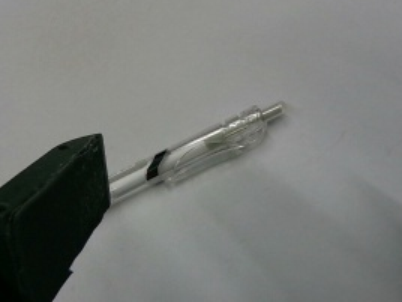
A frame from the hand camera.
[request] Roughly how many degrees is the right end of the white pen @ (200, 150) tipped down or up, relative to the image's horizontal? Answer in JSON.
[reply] {"direction": "up", "degrees": 25}
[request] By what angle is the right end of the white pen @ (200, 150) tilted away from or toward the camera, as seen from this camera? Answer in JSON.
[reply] {"direction": "toward", "degrees": 4}
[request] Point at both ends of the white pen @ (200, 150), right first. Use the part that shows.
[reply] (286, 110) and (107, 193)
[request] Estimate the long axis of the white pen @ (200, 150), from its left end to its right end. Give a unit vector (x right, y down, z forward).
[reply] (0.91, -0.42, -0.06)
